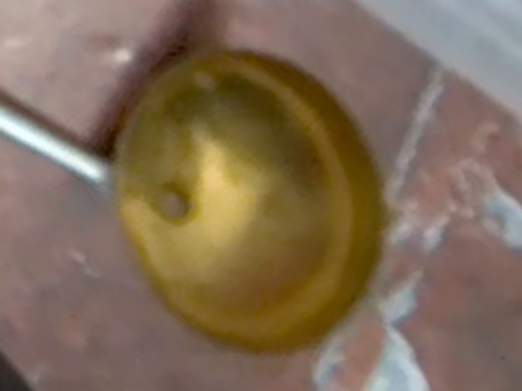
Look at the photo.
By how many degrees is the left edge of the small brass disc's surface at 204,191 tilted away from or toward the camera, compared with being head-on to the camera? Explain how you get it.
Normal (right, down, forward): [-0.46, 0.05, -0.89]
Result: 29 degrees away

